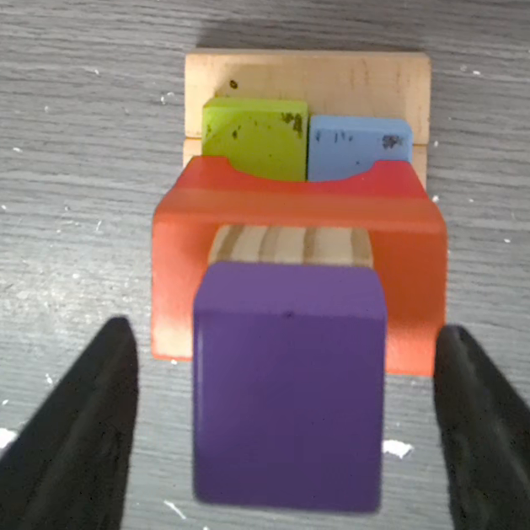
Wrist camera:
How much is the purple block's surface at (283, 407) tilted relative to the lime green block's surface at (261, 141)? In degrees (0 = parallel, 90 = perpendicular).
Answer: 7 degrees
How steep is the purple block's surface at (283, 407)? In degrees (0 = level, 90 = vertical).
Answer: 6 degrees
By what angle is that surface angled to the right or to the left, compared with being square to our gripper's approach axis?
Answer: left by 3 degrees
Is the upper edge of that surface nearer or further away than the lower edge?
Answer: nearer
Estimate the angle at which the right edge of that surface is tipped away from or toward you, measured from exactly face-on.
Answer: toward by 3 degrees
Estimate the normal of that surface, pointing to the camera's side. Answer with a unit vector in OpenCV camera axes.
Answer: [-0.08, 0.34, -0.94]
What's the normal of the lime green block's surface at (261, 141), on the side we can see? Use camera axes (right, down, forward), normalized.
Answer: [-0.11, 0.23, -0.97]
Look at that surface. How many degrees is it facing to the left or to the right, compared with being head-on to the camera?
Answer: left by 7 degrees
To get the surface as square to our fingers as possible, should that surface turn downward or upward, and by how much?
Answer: turn it down by 35 degrees
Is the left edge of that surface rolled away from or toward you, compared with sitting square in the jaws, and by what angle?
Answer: away by 4 degrees
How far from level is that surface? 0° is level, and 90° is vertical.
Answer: 13 degrees
